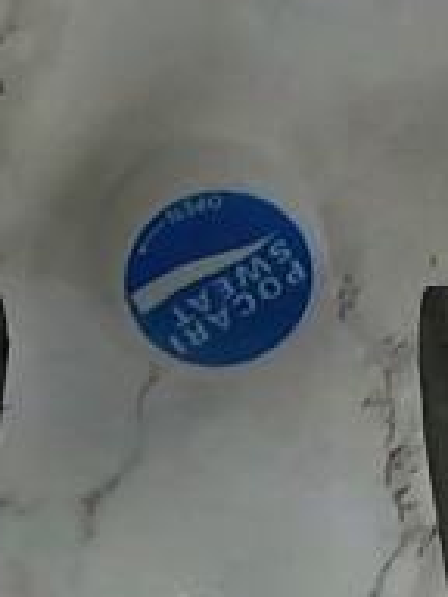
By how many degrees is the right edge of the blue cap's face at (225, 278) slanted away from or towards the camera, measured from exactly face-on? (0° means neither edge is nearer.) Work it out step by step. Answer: Normal (right, down, forward): [0.10, 0.40, -0.91]
Result: 6° away
